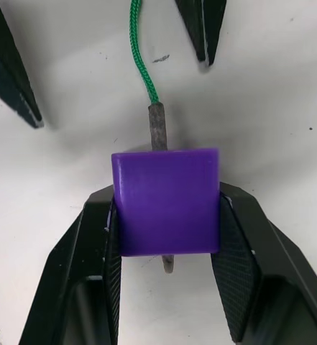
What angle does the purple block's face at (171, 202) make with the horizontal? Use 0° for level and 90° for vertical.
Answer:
3 deg
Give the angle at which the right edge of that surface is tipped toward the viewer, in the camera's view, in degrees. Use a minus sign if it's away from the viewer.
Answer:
-6
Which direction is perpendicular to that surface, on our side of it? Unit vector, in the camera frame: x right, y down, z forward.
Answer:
x=0.06, y=0.04, z=-1.00
